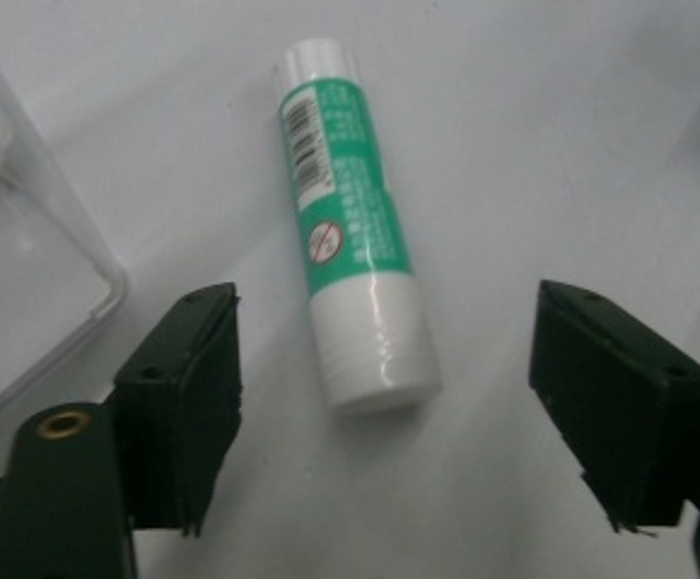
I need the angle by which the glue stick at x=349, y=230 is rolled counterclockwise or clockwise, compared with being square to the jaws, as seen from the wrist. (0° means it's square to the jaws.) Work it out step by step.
Ends: upper x=309, y=39; lower x=386, y=408
Axis, lower to upper (right, down, forward): [-0.18, -0.91, 0.37]
Fingers: [-0.03, -0.30, 0.95]
Result: Counterclockwise by 13 degrees

